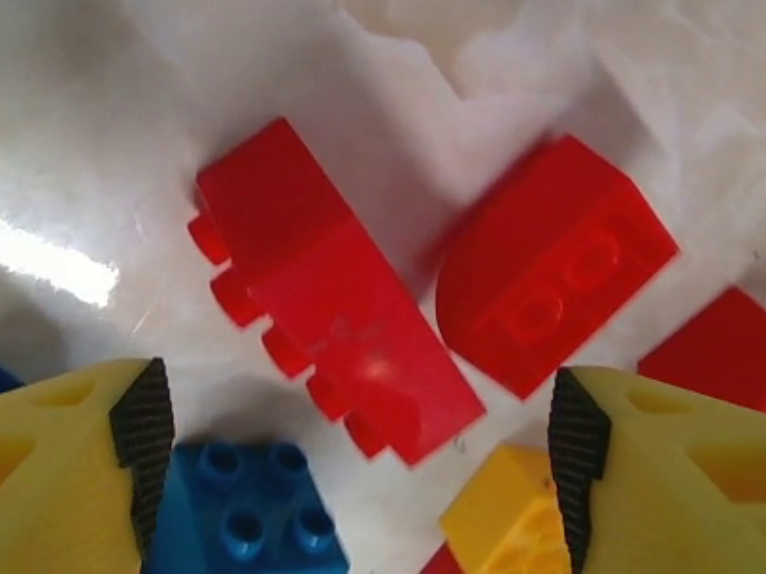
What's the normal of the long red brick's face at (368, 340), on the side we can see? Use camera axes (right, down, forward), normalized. [0.40, 0.62, -0.68]
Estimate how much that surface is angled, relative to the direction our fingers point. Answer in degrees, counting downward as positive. 4
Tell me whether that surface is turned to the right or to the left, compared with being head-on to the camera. right
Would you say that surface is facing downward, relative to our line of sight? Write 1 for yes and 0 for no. 1
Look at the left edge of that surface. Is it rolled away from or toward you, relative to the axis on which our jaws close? toward
